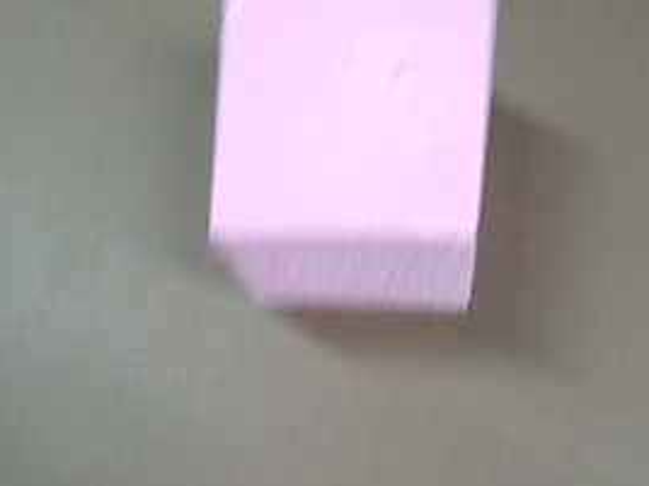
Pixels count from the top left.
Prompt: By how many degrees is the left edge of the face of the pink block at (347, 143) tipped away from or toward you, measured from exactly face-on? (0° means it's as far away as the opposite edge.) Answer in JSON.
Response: {"direction": "away", "degrees": 6}

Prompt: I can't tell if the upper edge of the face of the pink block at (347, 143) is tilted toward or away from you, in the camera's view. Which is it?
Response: away

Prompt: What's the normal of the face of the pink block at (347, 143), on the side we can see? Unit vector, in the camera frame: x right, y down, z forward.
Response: [-0.11, -0.30, -0.95]

